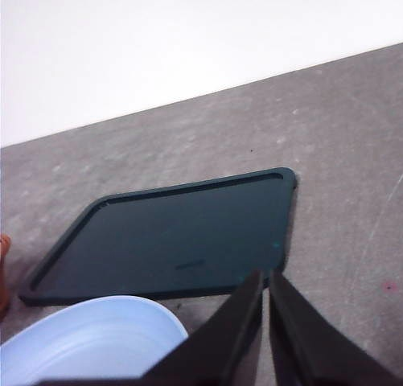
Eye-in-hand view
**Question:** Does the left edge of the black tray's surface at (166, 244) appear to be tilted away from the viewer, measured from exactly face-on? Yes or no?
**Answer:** Yes.

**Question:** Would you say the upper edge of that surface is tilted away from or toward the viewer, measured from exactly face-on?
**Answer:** Away from the viewer.

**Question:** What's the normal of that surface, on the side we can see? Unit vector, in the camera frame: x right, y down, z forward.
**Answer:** (-0.37, -0.79, -0.49)

